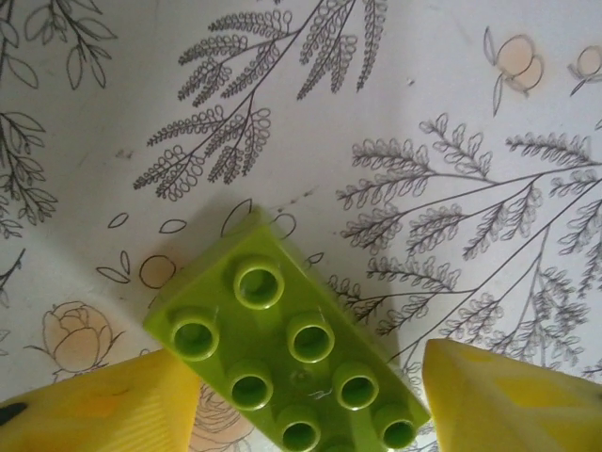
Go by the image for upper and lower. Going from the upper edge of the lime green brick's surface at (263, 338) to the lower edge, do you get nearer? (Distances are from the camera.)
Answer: no
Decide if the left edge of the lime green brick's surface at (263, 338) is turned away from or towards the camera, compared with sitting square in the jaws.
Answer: towards
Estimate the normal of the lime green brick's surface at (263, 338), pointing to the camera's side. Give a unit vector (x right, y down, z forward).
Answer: (0.14, 0.23, -0.96)
